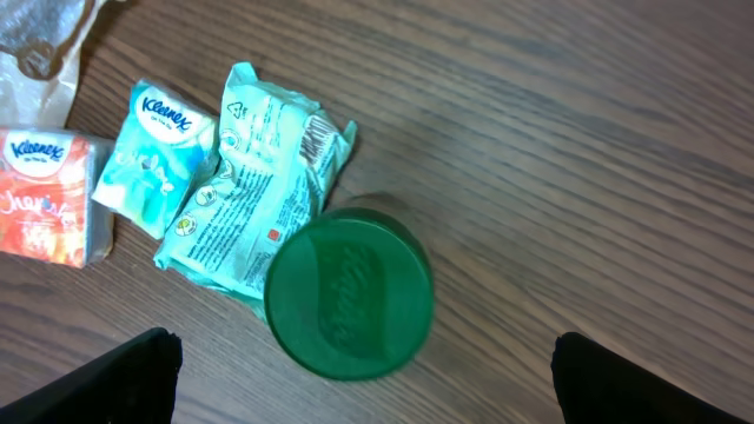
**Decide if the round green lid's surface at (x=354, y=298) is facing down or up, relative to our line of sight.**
Down

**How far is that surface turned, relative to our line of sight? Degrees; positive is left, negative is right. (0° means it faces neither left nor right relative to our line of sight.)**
10

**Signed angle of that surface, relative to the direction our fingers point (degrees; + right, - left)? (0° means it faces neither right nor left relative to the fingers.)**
-7

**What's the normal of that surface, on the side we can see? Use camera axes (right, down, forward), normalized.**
x=-0.11, y=0.10, z=-0.99

